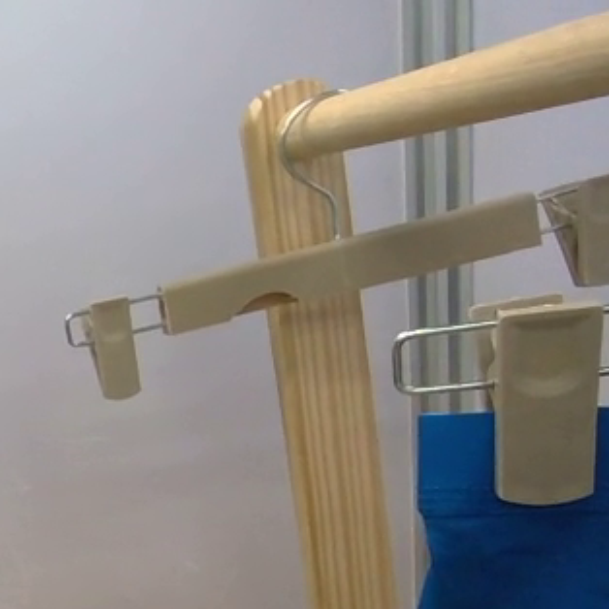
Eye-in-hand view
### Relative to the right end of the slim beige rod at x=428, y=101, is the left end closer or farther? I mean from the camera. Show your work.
Ends: left x=285, y=138; right x=608, y=53
Axis, right to left (right, down, forward): (-0.52, -0.07, 0.85)
Result: Farther

